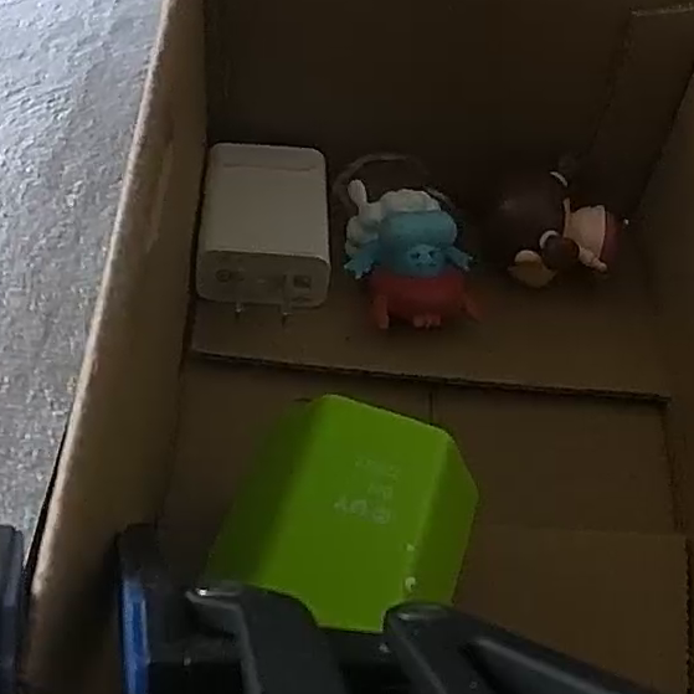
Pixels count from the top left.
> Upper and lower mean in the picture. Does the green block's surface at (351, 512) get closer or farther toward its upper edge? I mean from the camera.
Farther.
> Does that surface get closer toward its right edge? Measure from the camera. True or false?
False.
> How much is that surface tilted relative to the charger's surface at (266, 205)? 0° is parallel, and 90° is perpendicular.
4°.
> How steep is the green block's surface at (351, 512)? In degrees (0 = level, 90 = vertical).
2°.
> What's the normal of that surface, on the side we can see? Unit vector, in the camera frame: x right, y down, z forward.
(0.13, -0.56, -0.82)
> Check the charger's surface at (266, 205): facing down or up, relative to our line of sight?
Up.
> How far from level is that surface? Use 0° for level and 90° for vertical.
5°.
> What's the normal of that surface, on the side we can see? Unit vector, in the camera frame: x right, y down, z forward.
(0.18, -0.54, -0.82)
